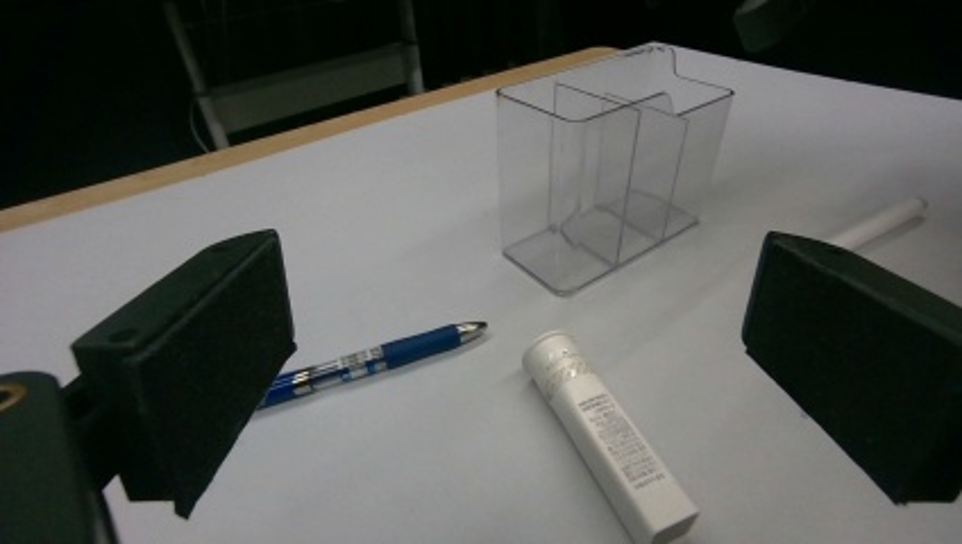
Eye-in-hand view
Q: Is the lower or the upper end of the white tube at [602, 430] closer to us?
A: the lower end
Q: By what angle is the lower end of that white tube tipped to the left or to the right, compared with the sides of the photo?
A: to the right by 33 deg
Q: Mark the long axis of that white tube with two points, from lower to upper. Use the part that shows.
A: [674, 540] and [540, 336]
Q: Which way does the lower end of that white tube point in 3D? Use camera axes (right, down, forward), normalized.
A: x=0.38, y=0.61, z=-0.70
